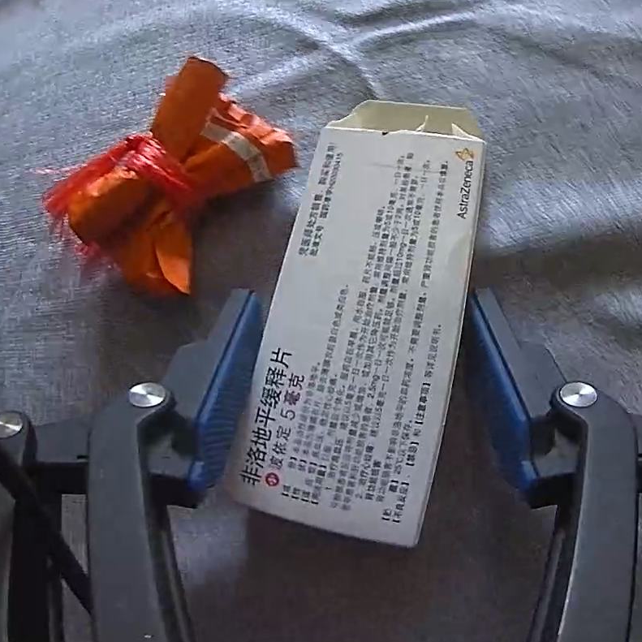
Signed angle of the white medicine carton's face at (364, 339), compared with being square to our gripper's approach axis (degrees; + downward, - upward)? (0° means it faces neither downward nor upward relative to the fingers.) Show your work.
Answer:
Normal (right, down, forward): (-0.24, -0.19, -0.95)
Fingers: (0.06, -0.54, 0.84)
Result: -43
